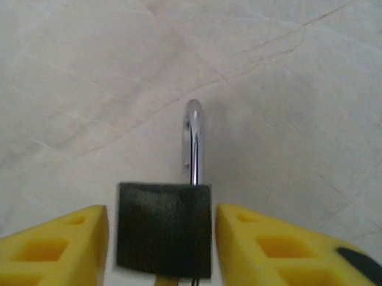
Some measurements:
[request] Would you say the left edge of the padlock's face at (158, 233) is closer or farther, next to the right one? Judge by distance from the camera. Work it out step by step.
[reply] Normal (right, down, forward): [-0.13, -0.08, -0.99]
Result: farther
